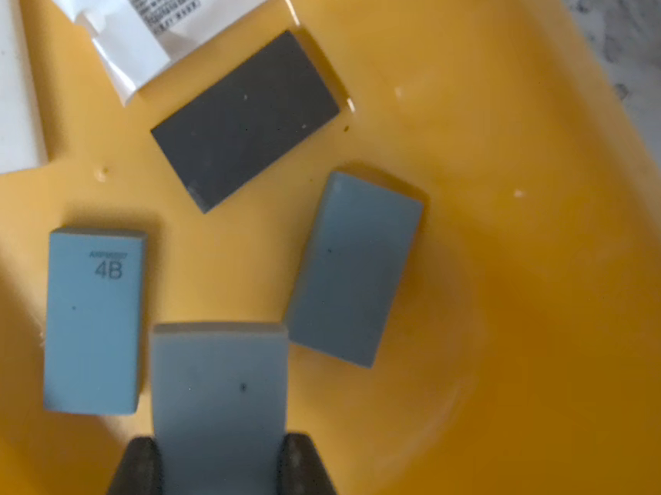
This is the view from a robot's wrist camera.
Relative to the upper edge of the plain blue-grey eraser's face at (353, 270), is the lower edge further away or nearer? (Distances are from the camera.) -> further away
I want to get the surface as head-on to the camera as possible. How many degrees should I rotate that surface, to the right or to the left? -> turn it left by 17°
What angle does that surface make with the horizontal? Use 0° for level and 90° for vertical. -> 3°
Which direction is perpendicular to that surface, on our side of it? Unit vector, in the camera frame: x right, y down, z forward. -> [0.24, 0.21, -0.95]
